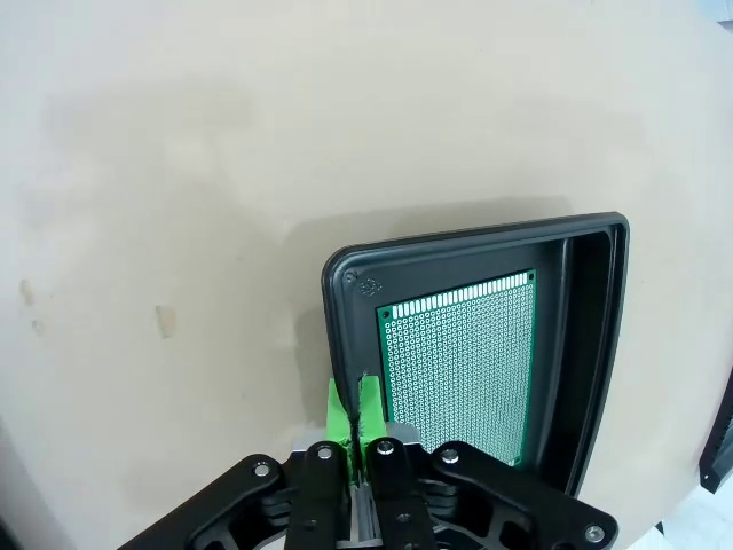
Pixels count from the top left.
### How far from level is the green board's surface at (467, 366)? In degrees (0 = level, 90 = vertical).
2 degrees

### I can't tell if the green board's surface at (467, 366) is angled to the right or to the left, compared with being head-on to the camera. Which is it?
right

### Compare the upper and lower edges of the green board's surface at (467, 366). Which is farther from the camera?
lower

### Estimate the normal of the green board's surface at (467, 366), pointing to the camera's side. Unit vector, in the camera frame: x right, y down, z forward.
[0.32, 0.25, -0.91]

